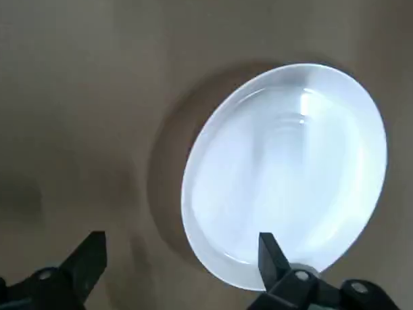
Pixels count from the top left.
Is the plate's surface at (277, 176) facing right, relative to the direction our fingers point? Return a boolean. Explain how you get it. Normal (right, down, forward): (0.32, 0.25, -0.92)
Fingers: (-0.02, -0.14, 0.99)
Result: true
